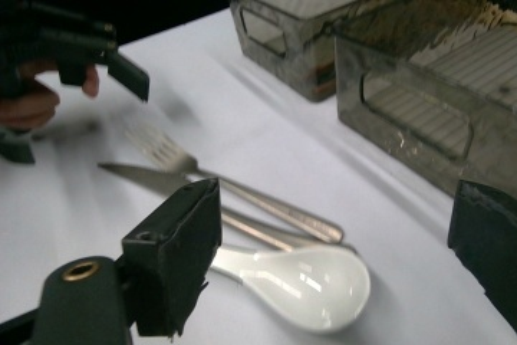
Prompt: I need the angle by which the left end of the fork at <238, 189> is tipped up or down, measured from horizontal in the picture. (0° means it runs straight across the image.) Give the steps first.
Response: Ends: left <123, 133>; right <341, 239>
Result: 26° up

